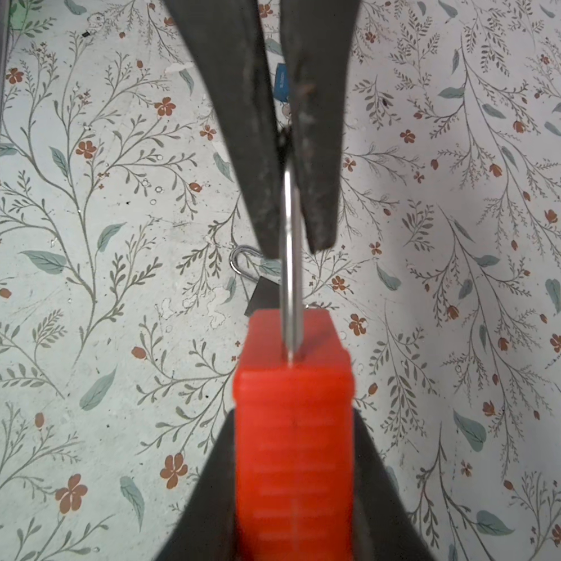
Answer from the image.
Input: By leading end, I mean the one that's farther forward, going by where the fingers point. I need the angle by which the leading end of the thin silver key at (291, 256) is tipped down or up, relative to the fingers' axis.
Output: up by 65°
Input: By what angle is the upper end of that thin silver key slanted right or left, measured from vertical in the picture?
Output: left by 1°
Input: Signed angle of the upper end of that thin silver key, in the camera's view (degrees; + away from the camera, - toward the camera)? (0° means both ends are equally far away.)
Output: -8
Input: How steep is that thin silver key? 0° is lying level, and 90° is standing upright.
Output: 23°
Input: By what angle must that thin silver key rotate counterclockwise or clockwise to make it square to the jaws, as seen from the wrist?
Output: turn it clockwise by 1°
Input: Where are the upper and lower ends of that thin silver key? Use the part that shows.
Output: (289, 155) and (292, 362)
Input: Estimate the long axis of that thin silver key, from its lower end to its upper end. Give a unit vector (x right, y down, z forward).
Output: [-0.02, -0.98, -0.19]
